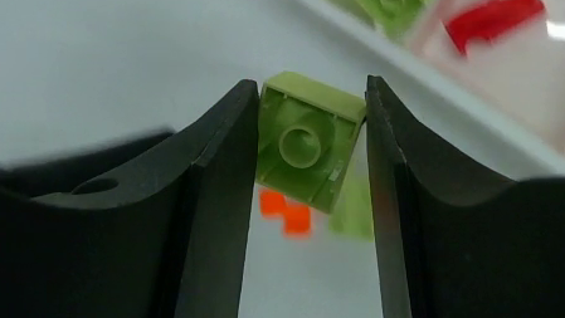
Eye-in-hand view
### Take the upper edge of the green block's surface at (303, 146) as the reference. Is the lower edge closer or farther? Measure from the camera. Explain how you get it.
Normal (right, down, forward): [-0.32, 0.26, -0.91]
Result: Farther

